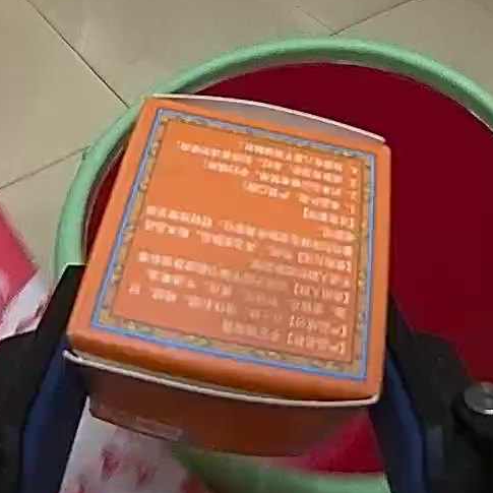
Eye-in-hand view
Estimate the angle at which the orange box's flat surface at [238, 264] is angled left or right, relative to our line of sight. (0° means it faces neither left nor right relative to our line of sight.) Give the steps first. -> Normal (right, down, forward): (0.16, -0.48, -0.86)
Result: right by 10°
